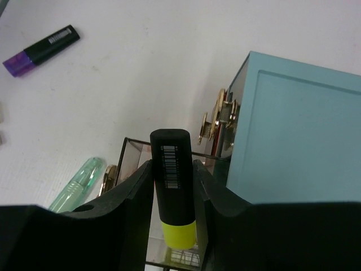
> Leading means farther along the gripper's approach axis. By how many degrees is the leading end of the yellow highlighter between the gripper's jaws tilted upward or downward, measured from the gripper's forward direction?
Up by 65°
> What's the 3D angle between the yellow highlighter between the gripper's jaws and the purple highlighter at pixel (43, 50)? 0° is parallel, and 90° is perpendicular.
66°
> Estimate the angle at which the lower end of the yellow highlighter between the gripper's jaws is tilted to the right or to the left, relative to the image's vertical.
Right by 6°
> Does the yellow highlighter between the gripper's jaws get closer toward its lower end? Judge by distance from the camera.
No
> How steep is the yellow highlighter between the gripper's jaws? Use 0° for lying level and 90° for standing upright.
35°
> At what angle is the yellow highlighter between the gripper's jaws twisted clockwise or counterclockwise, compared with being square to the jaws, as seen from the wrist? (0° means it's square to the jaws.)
CCW by 4°
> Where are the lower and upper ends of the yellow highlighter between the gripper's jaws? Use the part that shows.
(181, 249) and (167, 128)
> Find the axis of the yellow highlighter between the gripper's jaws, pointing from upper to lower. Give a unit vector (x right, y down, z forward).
x=0.08, y=0.91, z=0.41
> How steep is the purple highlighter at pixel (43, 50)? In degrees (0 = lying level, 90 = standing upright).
3°
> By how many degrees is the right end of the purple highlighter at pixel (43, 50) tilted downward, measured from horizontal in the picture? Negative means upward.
-31
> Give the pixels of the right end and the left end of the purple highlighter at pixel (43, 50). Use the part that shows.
(75, 30) and (8, 71)
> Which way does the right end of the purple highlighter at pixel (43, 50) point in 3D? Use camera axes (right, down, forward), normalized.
x=0.77, y=-0.61, z=0.20
